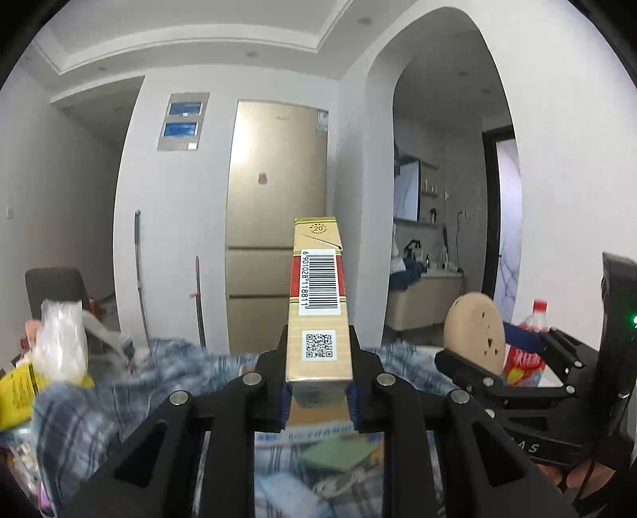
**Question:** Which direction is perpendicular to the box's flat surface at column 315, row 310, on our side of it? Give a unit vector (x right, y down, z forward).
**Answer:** (-0.07, -0.71, -0.70)

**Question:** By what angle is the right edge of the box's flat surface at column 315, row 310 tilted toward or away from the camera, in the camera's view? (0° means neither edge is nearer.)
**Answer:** toward the camera by 6 degrees

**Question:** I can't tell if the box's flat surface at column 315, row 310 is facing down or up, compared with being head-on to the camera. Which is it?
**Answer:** up

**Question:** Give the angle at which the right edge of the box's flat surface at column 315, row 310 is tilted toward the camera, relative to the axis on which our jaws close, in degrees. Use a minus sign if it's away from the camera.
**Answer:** 5

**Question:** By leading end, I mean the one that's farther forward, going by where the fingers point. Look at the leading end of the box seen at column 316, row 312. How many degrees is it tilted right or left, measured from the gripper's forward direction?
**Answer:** 0 degrees

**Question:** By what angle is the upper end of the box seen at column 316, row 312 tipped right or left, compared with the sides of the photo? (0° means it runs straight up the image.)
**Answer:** 0 degrees

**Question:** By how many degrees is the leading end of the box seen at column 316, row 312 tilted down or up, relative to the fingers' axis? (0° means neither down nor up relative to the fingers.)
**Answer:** up by 32 degrees

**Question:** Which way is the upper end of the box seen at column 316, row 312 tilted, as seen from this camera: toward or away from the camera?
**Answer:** away from the camera

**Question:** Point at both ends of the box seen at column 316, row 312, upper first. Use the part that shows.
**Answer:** column 317, row 217 and column 316, row 407

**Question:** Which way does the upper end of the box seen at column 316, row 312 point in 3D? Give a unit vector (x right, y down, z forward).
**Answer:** (0.00, -0.71, 0.70)

